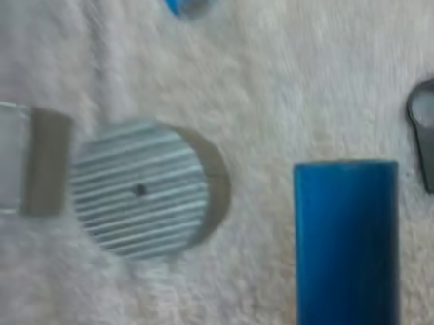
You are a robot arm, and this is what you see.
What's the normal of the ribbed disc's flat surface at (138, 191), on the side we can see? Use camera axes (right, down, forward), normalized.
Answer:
[-0.30, 0.05, -0.95]
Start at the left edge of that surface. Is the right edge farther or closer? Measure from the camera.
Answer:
Closer.
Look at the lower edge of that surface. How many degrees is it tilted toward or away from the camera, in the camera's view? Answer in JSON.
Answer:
{"direction": "away", "degrees": 6}
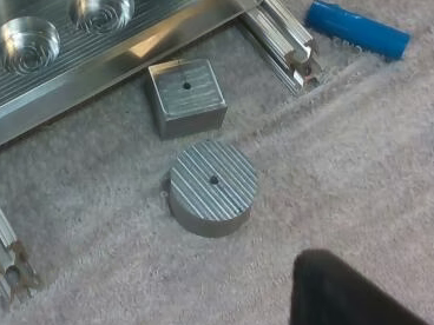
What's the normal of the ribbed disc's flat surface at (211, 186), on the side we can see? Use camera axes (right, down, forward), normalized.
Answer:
[0.07, -0.38, -0.92]
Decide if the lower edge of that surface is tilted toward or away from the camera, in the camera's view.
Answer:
Toward.
